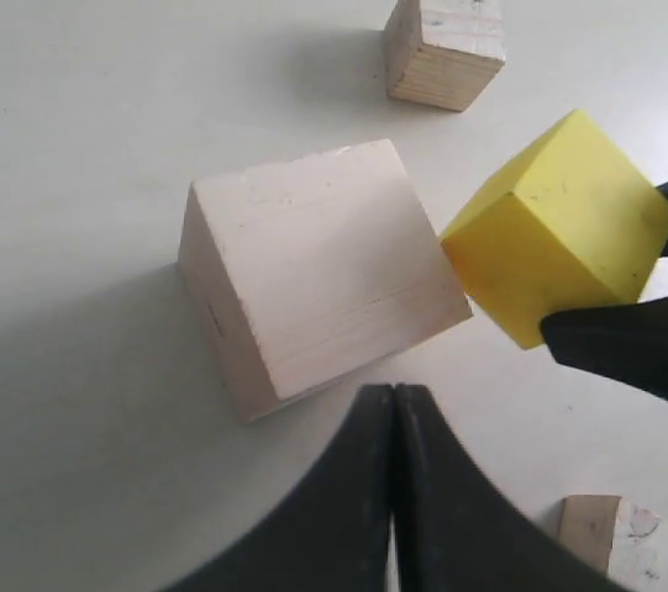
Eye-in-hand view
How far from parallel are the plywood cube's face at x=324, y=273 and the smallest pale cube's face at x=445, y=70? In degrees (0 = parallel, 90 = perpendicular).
90 degrees
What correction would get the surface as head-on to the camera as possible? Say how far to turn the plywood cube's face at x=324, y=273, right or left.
turn it left by 17 degrees
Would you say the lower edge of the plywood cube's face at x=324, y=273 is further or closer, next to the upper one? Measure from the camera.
closer
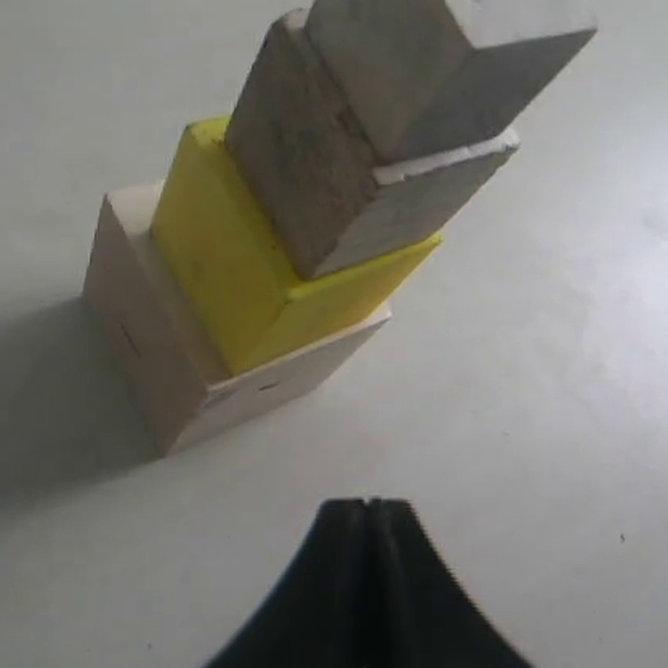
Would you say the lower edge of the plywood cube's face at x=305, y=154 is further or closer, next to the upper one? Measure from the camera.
further
